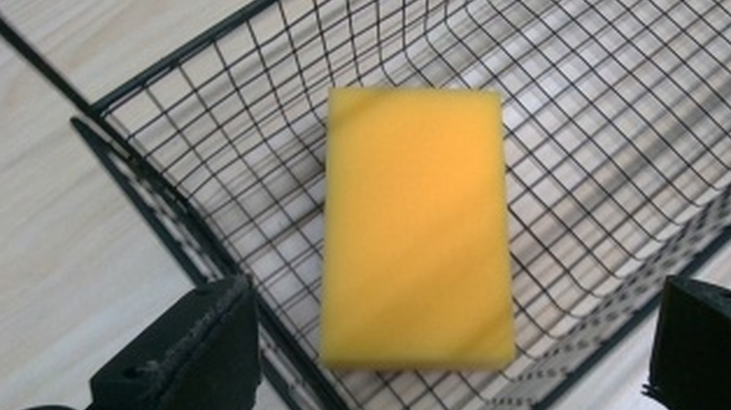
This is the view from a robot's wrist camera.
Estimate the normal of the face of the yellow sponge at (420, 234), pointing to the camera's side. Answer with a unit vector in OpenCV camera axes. [-0.05, -0.35, -0.94]
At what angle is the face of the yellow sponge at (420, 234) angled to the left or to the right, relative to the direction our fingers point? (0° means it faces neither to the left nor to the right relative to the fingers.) 3 degrees right.
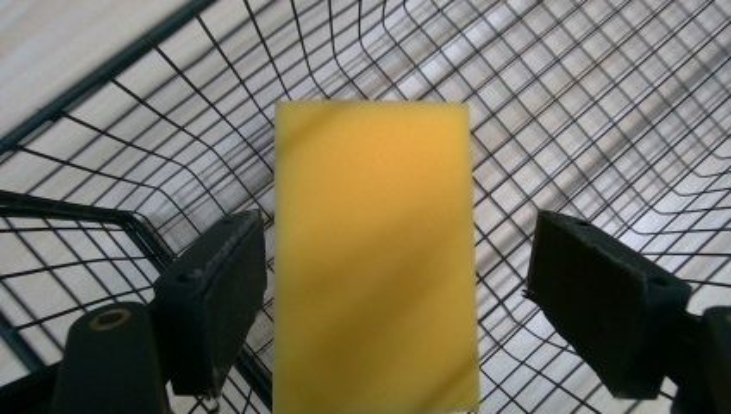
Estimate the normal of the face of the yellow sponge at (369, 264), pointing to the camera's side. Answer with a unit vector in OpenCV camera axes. [0.06, -0.10, -0.99]
